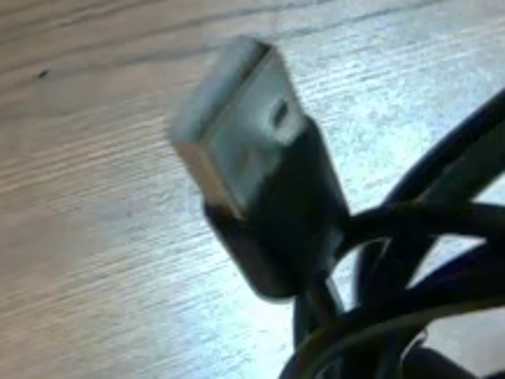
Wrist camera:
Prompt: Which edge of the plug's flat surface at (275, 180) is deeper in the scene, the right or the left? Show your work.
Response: Normal (right, down, forward): (0.66, 0.37, -0.65)
Result: the right edge

